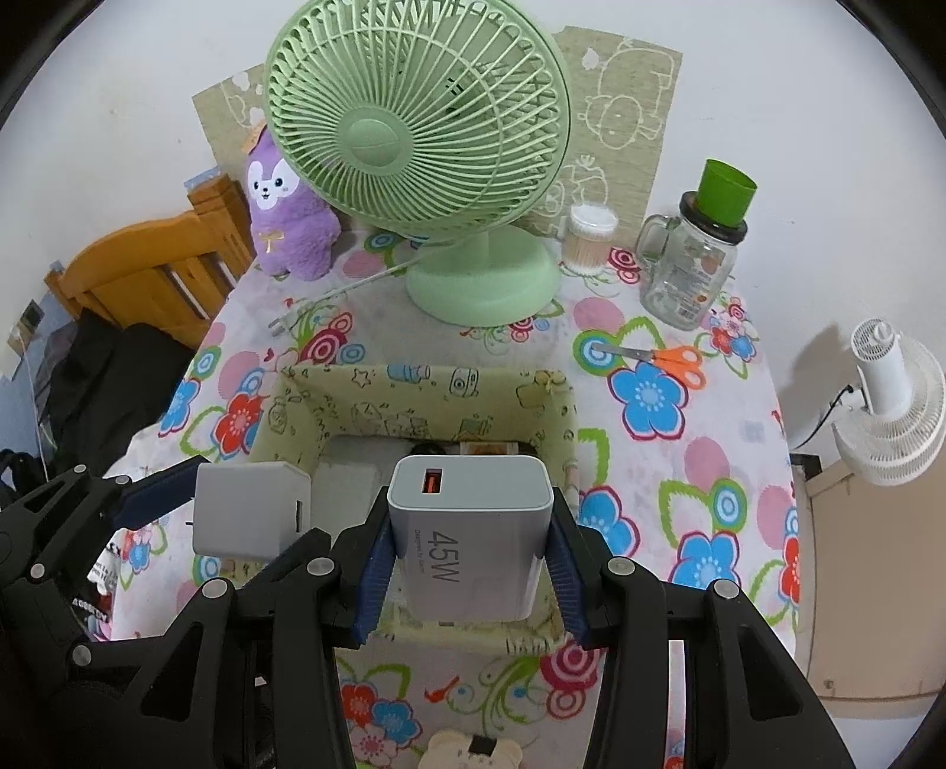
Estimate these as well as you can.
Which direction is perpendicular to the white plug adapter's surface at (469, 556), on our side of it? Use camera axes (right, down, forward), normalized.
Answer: x=-0.01, y=0.38, z=-0.93
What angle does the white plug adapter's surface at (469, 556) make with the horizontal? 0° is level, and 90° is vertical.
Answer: 54°.
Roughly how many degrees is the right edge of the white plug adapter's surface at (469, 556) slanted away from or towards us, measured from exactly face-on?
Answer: Towards by 1°.
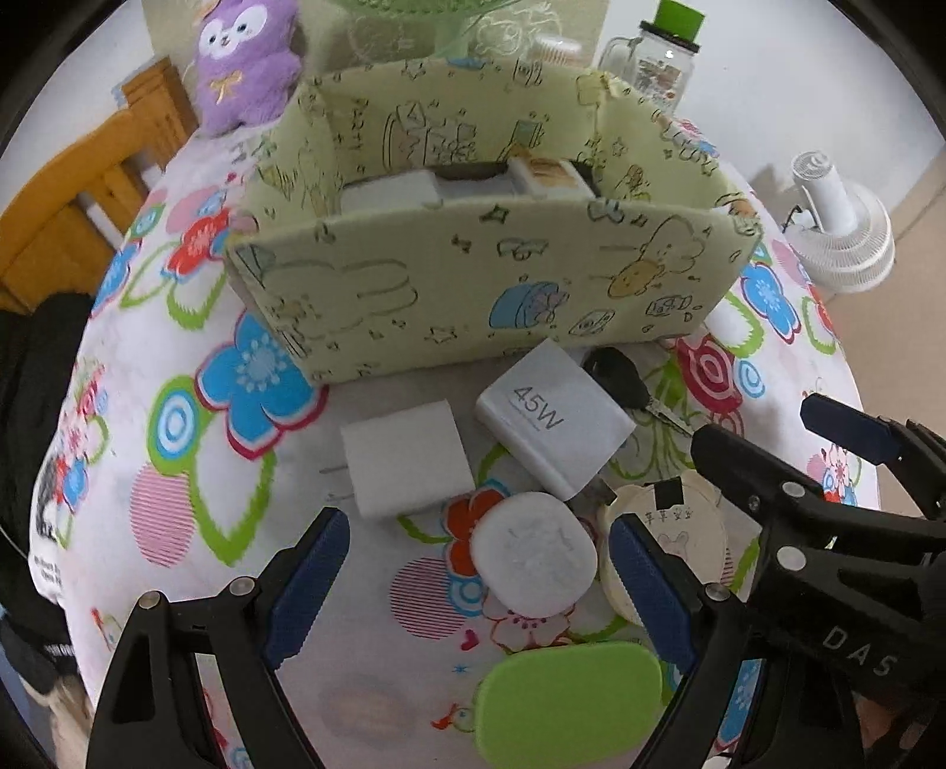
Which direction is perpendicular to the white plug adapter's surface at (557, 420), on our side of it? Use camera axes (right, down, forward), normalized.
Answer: x=0.07, y=-0.38, z=-0.92
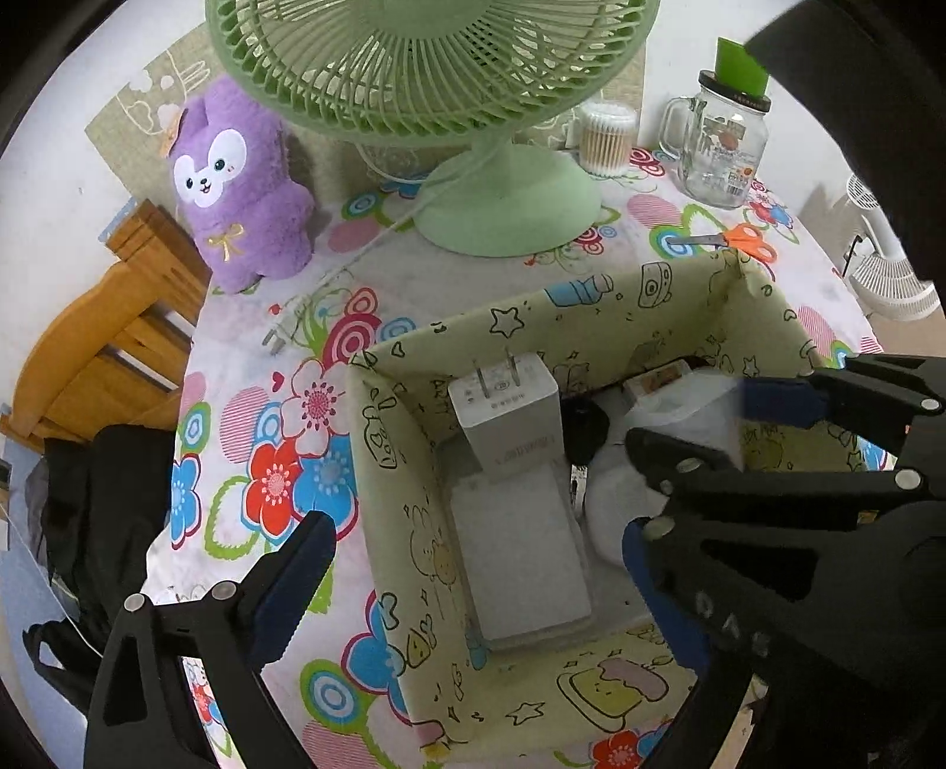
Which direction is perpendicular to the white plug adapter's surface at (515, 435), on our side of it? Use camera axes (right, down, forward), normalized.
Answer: x=0.25, y=0.64, z=-0.73
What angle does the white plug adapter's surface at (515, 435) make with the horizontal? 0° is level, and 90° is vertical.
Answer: 71°.
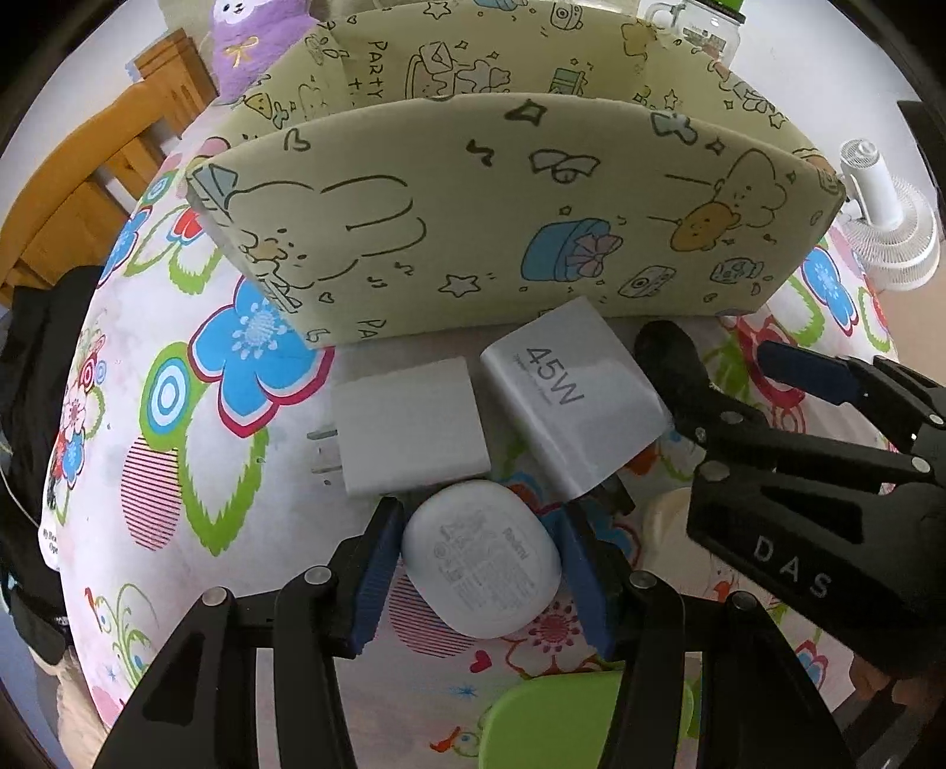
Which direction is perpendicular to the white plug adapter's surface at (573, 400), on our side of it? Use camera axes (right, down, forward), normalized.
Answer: x=-0.08, y=-0.29, z=-0.95
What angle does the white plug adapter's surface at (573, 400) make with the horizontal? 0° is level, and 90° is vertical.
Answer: 5°.
